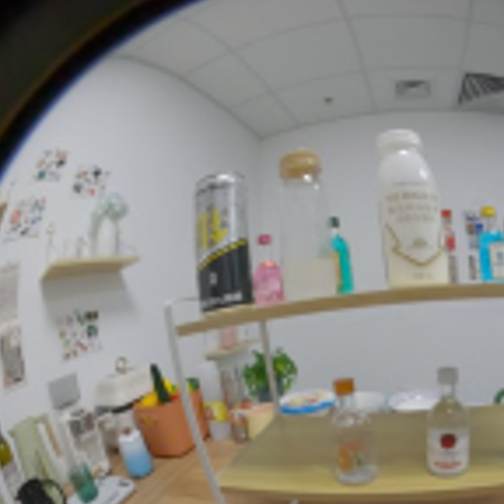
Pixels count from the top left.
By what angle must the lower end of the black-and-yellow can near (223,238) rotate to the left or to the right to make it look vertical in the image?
Turn it left by 3 deg
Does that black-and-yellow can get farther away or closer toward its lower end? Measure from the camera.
Closer
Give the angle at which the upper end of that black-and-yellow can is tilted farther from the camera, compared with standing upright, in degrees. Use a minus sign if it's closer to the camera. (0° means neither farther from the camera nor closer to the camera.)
1
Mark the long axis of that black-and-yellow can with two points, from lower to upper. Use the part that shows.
(228,306) and (222,172)
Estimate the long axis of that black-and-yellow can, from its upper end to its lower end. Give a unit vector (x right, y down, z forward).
[0.11, 0.97, -0.22]
